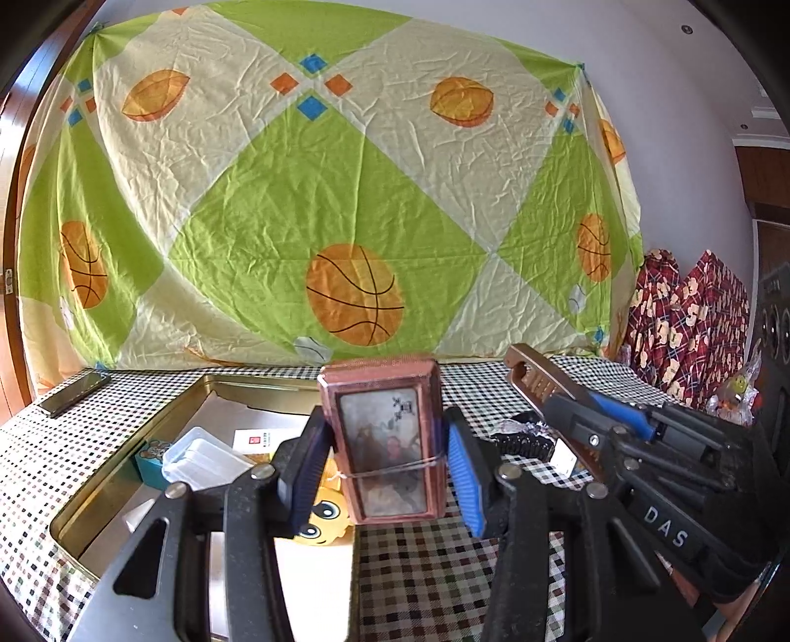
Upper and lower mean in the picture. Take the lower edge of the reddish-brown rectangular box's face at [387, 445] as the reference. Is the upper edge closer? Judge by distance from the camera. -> Yep
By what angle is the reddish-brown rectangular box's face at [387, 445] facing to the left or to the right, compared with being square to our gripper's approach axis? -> 0°
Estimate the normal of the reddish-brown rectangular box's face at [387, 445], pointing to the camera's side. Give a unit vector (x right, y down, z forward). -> x=0.04, y=0.12, z=-0.99
